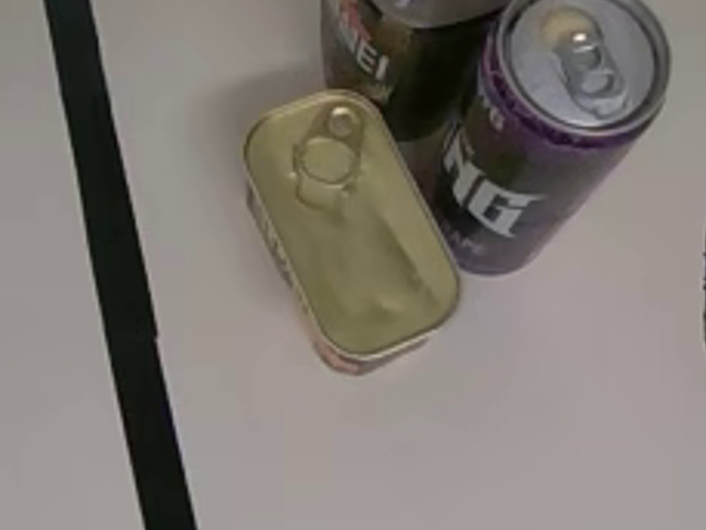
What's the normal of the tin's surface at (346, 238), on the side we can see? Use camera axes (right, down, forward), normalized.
(0.04, -0.23, -0.97)

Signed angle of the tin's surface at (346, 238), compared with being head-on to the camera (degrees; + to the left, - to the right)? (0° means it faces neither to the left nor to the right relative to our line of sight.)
-2

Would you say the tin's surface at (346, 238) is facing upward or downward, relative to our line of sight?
upward

